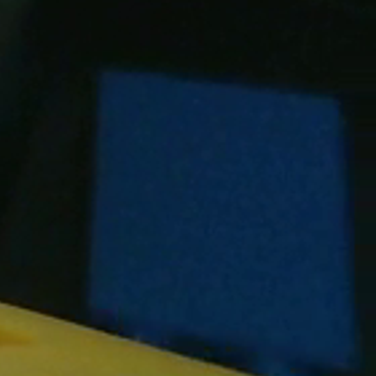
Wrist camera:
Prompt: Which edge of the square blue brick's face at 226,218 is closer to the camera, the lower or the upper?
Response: lower

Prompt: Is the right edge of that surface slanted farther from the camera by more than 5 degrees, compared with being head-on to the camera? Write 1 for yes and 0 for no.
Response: 1

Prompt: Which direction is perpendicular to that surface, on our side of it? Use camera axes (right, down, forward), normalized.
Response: (0.19, -0.31, -0.93)

